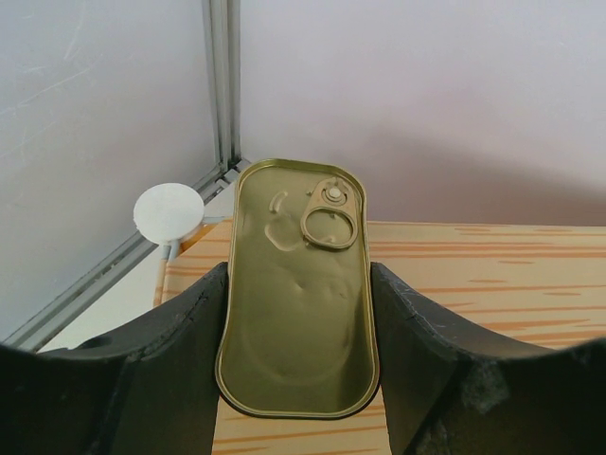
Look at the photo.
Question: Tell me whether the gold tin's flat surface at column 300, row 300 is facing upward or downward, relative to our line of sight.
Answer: Up

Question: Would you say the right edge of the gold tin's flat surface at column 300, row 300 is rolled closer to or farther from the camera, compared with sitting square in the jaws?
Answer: Farther

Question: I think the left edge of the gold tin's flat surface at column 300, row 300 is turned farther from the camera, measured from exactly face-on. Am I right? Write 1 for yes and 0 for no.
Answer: 0

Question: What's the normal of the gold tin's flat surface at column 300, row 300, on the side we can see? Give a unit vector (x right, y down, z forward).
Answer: [0.16, -0.49, -0.86]

